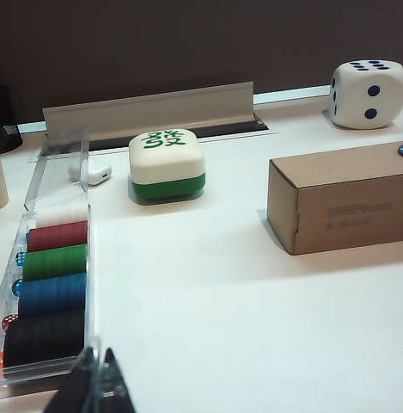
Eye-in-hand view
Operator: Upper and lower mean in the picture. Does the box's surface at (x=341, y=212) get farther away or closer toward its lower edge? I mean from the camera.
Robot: Farther away
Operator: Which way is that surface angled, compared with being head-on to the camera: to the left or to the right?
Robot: Right
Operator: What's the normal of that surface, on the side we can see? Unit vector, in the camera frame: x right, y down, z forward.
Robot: [0.19, 0.46, -0.87]
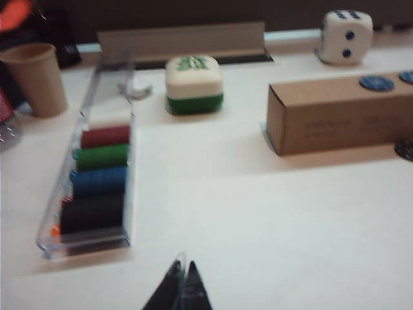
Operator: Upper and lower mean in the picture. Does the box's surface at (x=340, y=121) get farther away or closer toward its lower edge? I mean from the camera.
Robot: Farther away
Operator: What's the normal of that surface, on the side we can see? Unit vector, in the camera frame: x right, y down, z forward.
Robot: [0.10, 0.55, -0.83]
